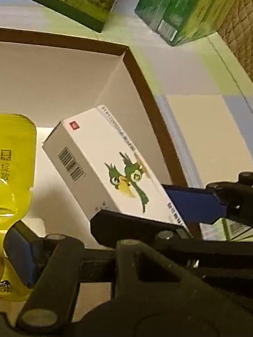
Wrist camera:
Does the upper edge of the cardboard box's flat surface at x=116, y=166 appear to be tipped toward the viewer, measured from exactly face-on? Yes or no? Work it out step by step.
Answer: Normal (right, down, forward): (0.56, -0.46, -0.69)
Result: no
